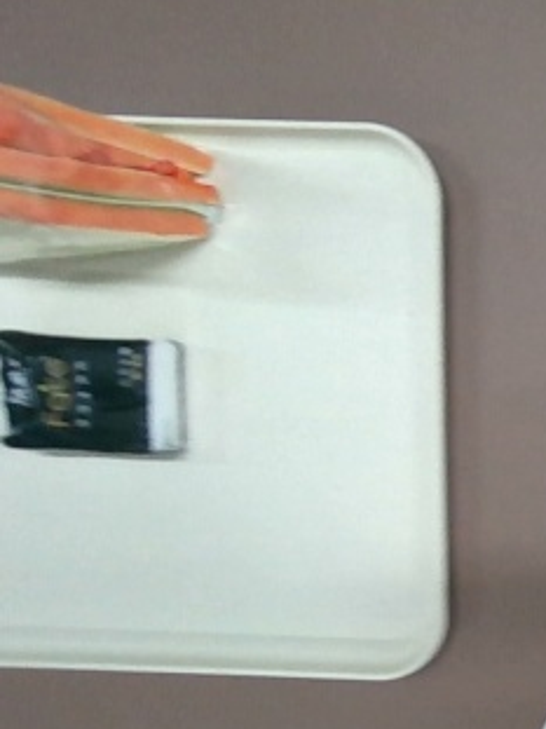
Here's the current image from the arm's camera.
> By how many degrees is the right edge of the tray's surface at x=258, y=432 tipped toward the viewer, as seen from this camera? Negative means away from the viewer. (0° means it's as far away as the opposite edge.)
30
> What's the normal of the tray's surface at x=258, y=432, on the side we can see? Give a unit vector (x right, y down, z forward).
x=-0.49, y=-0.03, z=-0.87
